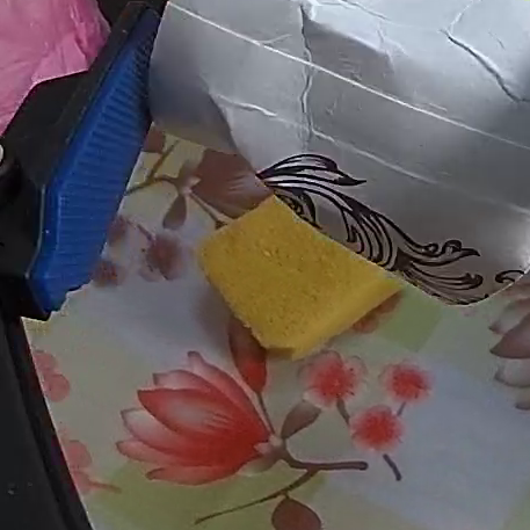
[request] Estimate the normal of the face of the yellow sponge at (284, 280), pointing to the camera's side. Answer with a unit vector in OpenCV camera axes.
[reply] [-0.17, -0.26, -0.95]
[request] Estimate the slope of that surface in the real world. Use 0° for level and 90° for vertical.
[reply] 5 degrees
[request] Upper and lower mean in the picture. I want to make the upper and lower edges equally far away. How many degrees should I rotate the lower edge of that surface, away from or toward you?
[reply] turn it 14 degrees away from me
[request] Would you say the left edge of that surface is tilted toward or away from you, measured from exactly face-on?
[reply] away
